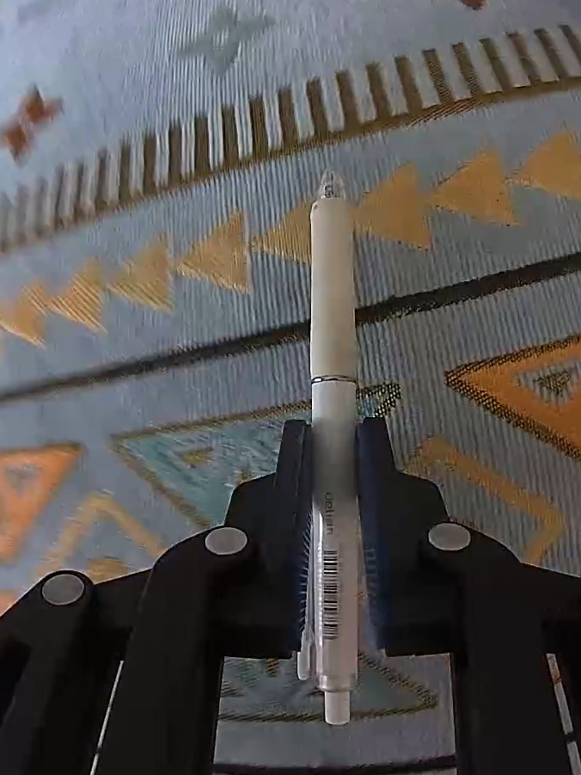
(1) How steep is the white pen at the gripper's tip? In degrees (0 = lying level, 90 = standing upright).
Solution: 0°.
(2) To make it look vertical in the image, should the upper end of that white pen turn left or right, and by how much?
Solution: 0°.
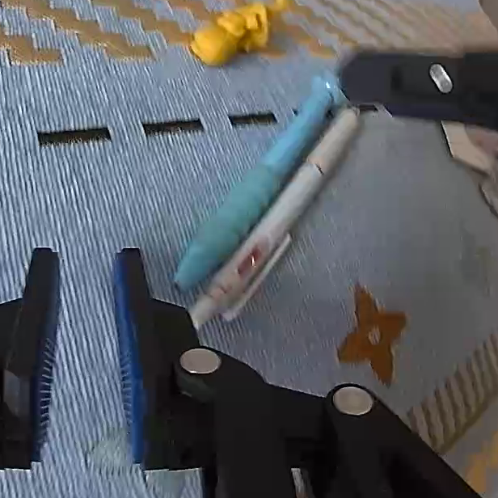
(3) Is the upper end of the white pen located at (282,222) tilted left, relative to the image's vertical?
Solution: No.
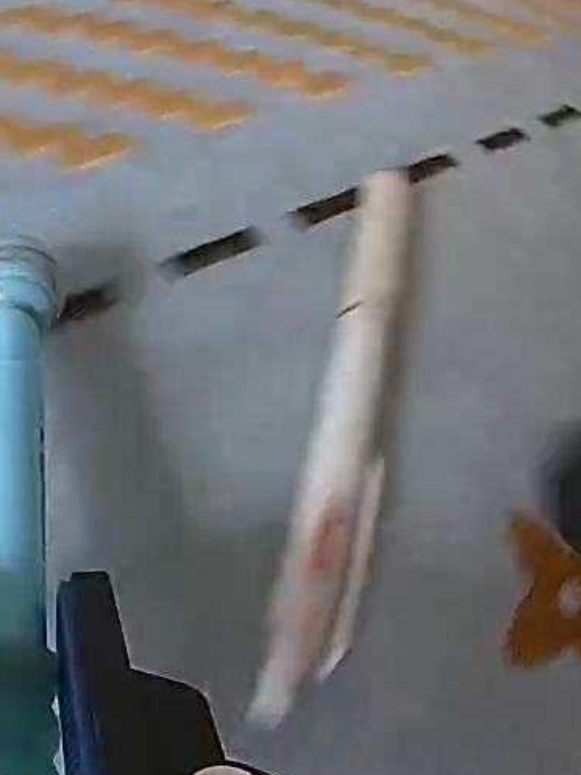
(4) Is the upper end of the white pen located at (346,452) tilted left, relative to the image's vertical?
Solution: No.
